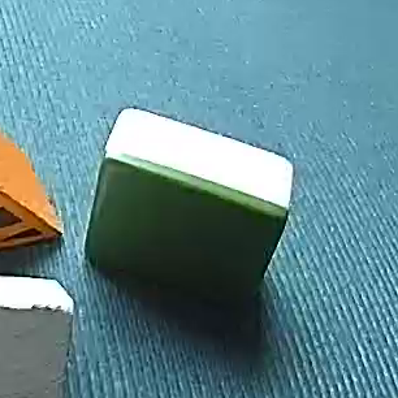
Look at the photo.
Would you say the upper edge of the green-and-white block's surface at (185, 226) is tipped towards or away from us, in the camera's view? Towards us
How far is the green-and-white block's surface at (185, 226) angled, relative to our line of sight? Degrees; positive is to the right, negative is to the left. -12
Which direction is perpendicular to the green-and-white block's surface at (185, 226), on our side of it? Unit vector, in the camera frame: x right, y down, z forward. x=-0.14, y=0.61, z=-0.78
